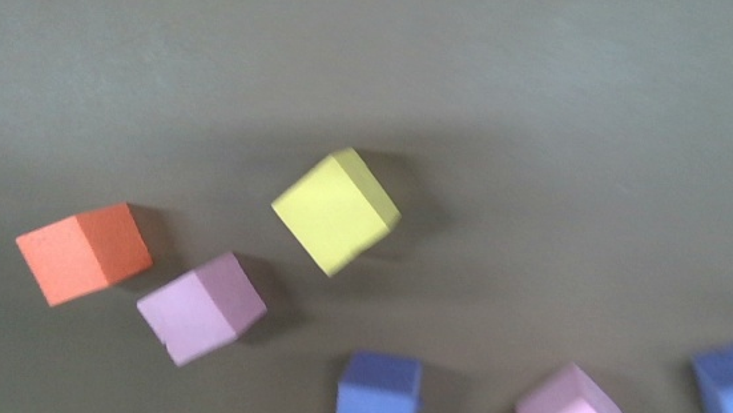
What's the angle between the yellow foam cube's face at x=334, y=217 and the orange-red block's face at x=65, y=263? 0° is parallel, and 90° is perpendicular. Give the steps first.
Normal (right, down, forward): [-0.24, 0.20, -0.95]
Other normal: [-0.23, 0.18, -0.96]
Result: 2 deg.
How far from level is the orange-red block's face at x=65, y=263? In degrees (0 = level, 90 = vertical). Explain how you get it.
Normal (right, down, forward): [-0.23, 0.18, -0.96]
Up: [-0.23, 0.19, -0.95]
Result: 1 deg.
